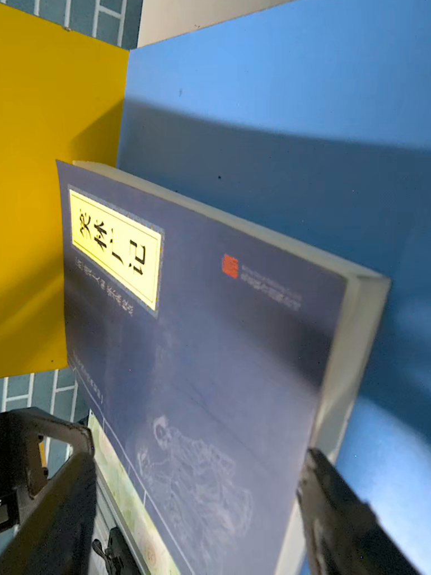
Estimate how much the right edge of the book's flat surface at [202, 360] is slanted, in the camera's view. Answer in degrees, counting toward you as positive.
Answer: 54
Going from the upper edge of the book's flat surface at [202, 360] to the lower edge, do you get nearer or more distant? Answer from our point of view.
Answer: More distant.
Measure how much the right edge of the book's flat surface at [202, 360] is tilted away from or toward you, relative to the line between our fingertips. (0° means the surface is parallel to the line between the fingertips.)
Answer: 55° toward.
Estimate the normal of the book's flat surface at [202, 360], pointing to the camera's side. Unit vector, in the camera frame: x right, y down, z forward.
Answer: x=-0.77, y=0.11, z=-0.62
